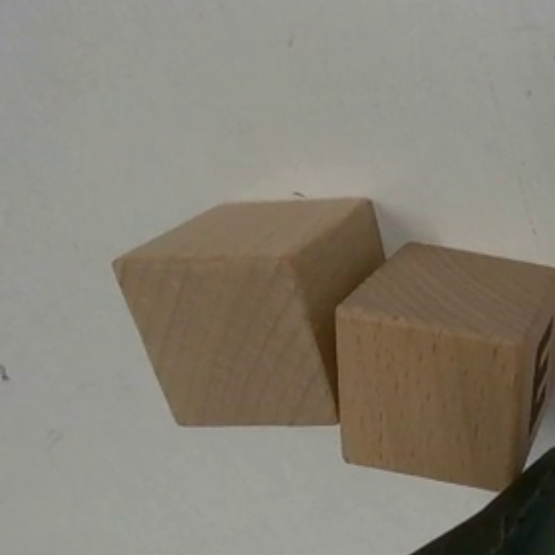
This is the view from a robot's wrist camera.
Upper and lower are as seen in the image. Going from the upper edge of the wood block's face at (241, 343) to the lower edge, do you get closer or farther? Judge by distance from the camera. farther
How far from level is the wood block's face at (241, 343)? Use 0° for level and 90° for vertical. 5°
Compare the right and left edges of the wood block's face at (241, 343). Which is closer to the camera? the right edge
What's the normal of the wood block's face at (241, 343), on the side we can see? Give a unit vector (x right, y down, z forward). x=-0.45, y=0.32, z=-0.83
